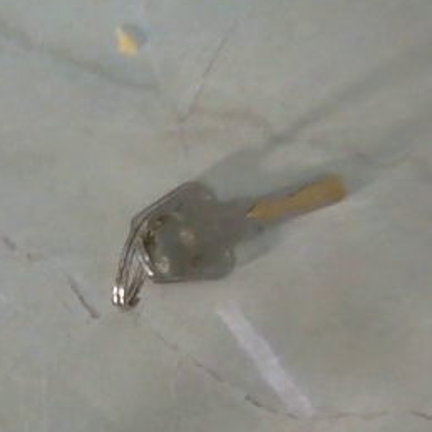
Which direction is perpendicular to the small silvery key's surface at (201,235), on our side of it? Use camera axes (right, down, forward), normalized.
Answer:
[-0.36, 0.06, -0.93]
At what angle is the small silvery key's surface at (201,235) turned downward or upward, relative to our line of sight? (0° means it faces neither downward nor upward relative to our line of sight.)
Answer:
6 deg down
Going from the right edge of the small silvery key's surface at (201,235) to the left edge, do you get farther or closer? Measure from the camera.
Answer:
farther
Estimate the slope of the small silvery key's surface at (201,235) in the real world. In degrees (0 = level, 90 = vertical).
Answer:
0 deg
